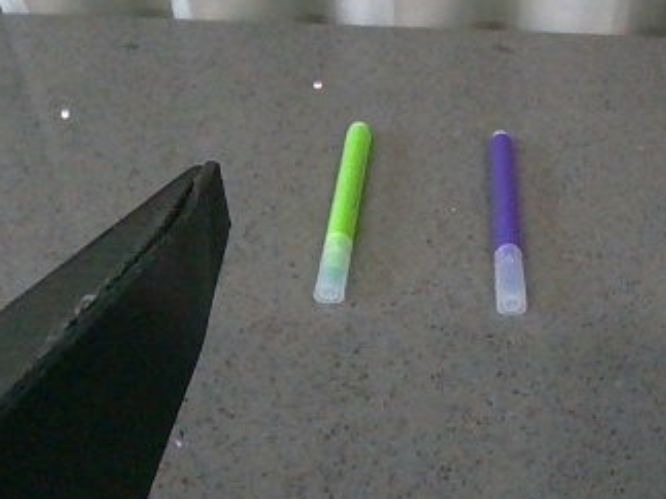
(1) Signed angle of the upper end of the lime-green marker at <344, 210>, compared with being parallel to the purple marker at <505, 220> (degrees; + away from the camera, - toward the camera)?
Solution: -1
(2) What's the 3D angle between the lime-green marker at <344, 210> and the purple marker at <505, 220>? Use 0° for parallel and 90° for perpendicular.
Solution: 2 deg
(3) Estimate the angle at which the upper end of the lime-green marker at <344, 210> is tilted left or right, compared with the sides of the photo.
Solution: right by 11 deg
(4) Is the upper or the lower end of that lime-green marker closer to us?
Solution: lower
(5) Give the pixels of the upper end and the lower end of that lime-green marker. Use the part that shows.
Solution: <361, 122> and <327, 303>
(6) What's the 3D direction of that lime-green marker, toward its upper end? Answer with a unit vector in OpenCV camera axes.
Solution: [0.14, -0.75, 0.65]
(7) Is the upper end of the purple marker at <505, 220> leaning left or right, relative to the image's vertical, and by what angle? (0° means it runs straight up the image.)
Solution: left by 3 deg
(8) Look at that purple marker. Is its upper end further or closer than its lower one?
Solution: further
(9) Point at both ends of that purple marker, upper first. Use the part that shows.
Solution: <500, 130> and <510, 314>
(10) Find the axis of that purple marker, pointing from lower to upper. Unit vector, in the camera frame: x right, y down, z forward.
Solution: [0.12, -0.73, 0.67]
